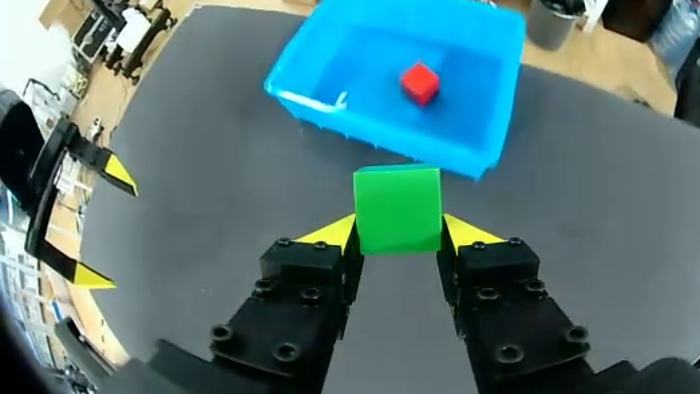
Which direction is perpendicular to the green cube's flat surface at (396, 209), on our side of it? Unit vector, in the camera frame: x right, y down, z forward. x=-0.09, y=0.18, z=-0.98
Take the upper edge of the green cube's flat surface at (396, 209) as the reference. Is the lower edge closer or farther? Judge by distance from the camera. farther
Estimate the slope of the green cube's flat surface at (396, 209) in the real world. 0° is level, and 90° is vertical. 23°
